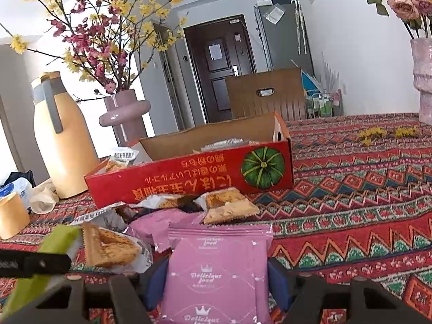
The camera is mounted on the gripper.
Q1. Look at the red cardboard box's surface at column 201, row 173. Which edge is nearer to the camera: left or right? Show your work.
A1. Normal (right, down, forward): x=-0.15, y=0.38, z=-0.91
Result: The right edge

